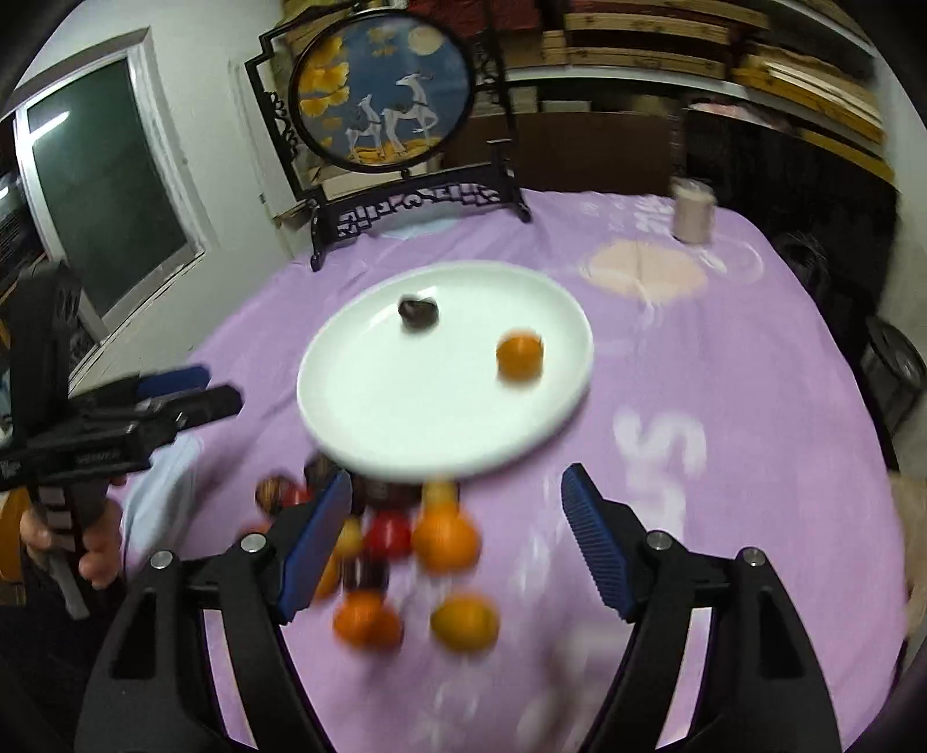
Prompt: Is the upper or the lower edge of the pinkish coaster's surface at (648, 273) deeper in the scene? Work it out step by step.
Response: Normal (right, down, forward): [-0.20, -0.71, -0.68]
Result: The upper edge

